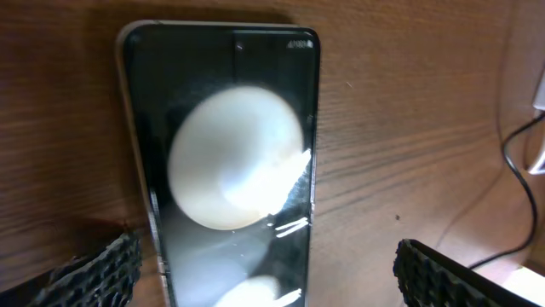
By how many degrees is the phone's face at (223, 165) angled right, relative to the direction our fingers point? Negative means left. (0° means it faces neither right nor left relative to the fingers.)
33
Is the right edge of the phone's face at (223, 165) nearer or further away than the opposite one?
further away
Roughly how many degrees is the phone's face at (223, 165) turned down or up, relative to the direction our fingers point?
up by 6 degrees
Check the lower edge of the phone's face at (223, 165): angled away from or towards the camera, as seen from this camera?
away
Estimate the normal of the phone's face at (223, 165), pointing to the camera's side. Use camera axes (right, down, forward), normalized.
[0.53, 0.30, -0.79]
